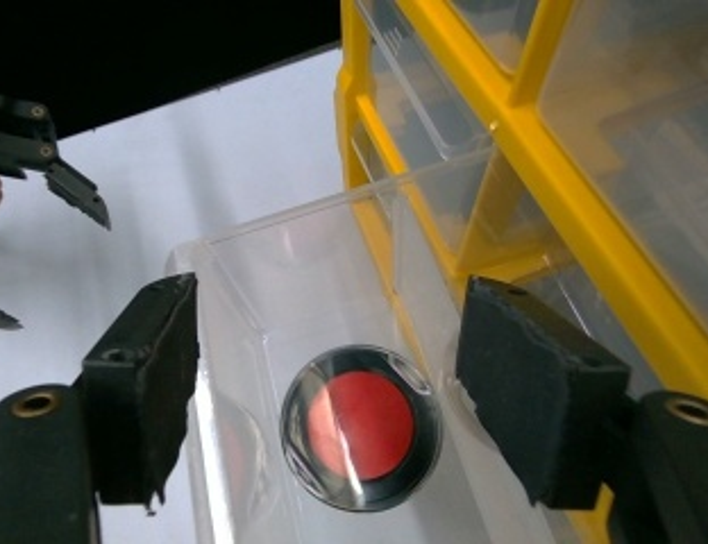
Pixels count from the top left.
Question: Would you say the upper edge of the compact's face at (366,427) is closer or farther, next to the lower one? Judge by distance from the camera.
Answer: Farther

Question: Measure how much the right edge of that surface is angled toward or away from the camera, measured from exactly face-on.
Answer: 0 deg

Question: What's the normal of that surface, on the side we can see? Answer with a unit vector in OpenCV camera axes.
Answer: (-0.03, -0.47, -0.88)

